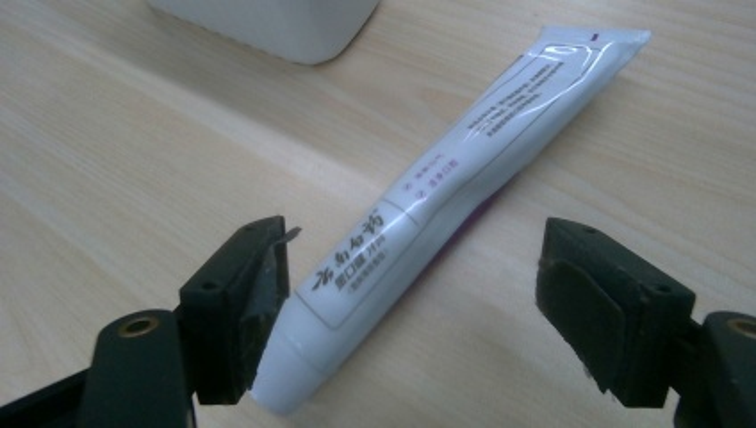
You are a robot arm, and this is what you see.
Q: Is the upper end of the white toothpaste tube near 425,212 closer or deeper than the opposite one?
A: deeper
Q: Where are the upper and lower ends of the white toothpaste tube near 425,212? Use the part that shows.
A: 617,7 and 253,395
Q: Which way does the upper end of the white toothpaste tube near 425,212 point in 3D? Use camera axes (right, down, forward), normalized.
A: x=0.68, y=-0.71, z=0.16
